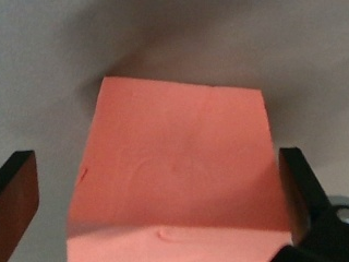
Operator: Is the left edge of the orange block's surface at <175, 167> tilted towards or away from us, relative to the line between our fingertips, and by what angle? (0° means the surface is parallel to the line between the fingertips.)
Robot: towards us by 7 deg
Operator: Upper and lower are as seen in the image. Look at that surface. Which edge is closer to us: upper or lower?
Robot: the lower edge
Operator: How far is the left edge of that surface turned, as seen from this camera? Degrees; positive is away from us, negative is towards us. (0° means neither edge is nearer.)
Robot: -7
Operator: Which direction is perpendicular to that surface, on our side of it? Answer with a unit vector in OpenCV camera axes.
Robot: [0.10, -0.65, -0.75]
